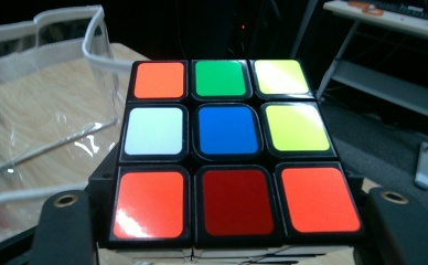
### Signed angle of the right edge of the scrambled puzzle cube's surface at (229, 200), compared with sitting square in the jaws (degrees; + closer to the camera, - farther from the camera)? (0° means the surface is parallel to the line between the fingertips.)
1

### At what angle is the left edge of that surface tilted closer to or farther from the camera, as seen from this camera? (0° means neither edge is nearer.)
8° closer to the camera

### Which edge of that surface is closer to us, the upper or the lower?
the lower edge

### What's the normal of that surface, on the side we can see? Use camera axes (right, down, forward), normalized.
[0.07, -0.53, -0.85]

